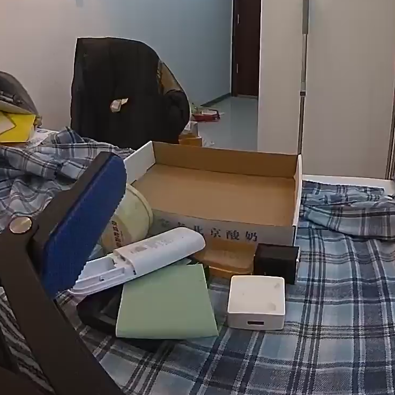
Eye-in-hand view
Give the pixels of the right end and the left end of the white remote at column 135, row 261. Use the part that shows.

column 199, row 231 and column 70, row 286

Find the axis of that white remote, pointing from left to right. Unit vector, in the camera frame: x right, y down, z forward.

[0.76, -0.35, 0.54]

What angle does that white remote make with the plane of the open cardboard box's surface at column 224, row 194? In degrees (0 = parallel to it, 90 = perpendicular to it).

1°

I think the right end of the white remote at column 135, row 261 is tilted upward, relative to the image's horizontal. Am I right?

yes

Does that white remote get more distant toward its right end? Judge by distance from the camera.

yes

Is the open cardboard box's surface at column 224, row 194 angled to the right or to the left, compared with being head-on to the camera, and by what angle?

3° to the left

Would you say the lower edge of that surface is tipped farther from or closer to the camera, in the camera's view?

closer to the camera

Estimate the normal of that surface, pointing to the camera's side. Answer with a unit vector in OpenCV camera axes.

[-0.05, -0.85, -0.52]

